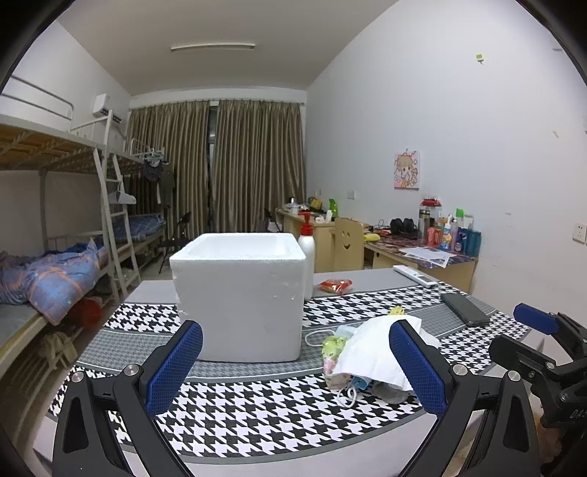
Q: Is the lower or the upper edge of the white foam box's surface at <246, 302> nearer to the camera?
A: the upper edge
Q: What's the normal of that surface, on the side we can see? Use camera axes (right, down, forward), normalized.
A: [0.11, 0.19, -0.97]
